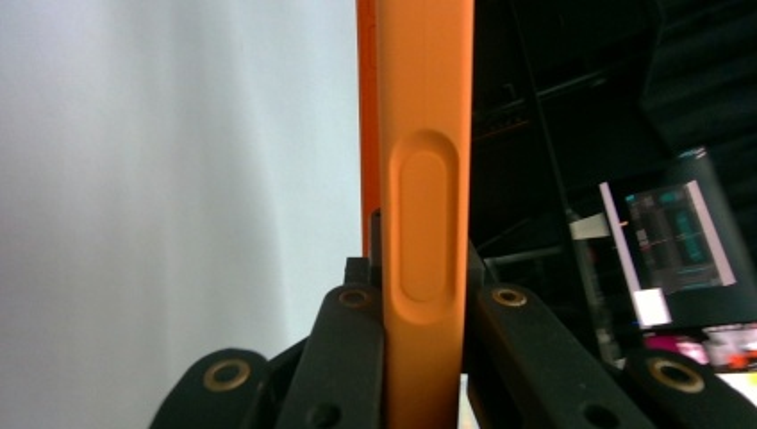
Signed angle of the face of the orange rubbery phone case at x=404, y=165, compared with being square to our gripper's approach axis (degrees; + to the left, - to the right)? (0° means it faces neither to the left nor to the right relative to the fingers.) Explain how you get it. Normal (right, down, forward): (-0.02, 0.25, -0.97)
Fingers: (-0.01, -0.31, 0.95)
Result: 2
